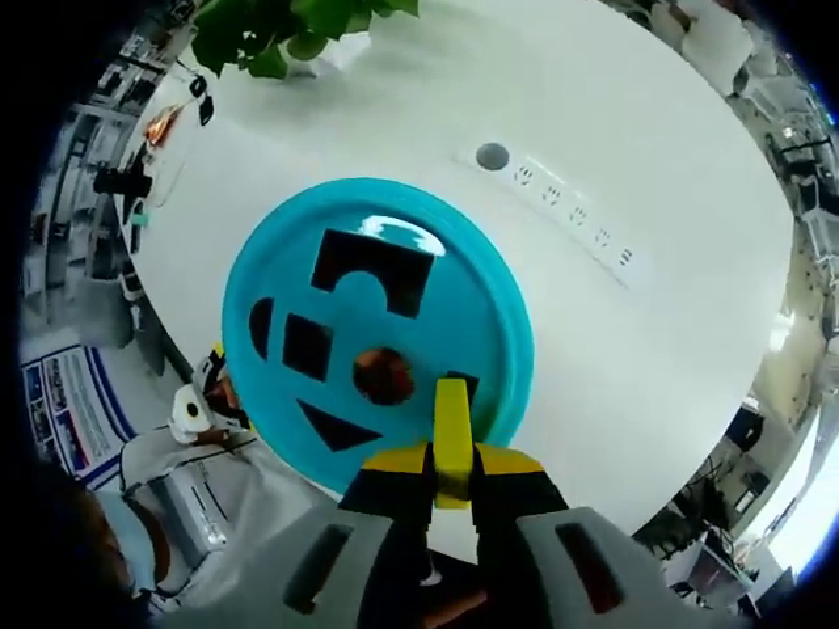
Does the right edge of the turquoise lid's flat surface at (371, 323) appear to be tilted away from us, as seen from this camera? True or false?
false

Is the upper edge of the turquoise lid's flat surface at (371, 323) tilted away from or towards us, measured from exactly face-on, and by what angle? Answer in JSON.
{"direction": "towards", "degrees": 14}

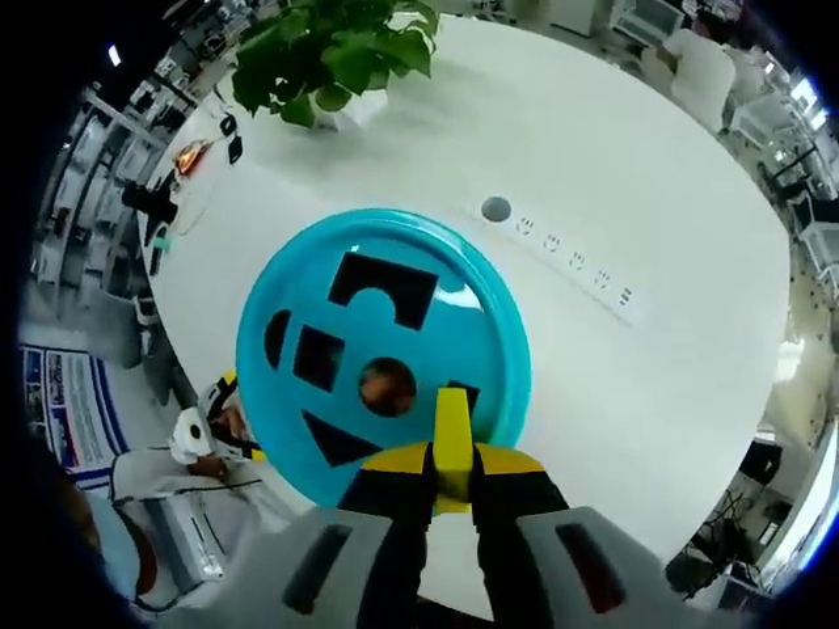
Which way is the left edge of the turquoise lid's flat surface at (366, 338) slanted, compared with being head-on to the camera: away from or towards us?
away

